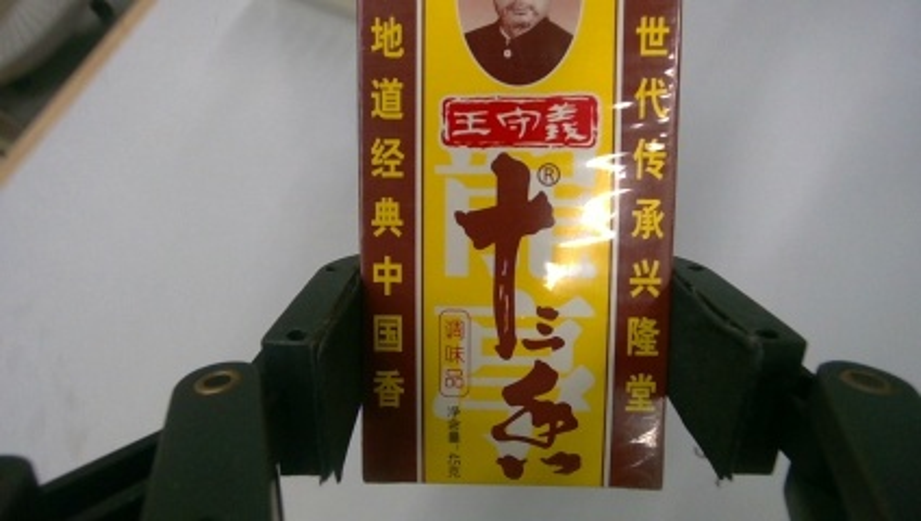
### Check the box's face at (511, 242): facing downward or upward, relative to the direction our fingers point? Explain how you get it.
Normal (right, down, forward): (-0.04, 0.09, -0.99)
Fingers: (0.00, -0.30, 0.95)
Result: up

